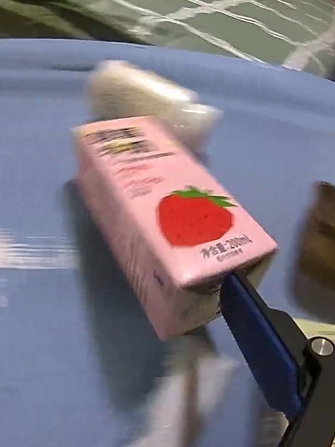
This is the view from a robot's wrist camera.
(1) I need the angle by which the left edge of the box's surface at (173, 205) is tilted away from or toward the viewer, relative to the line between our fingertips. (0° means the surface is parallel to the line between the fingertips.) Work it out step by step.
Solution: Normal (right, down, forward): x=0.10, y=-0.69, z=-0.71
Line between the fingertips: x=0.97, y=-0.01, z=0.24
Result: Away by 4 degrees.
